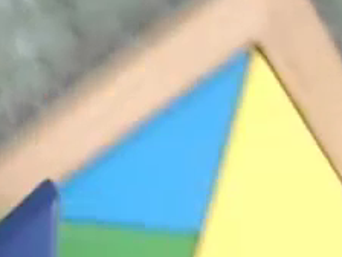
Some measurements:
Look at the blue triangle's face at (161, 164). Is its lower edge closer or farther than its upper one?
Farther
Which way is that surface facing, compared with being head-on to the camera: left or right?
Right
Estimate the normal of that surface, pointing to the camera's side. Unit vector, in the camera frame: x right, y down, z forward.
x=0.27, y=0.34, z=-0.90
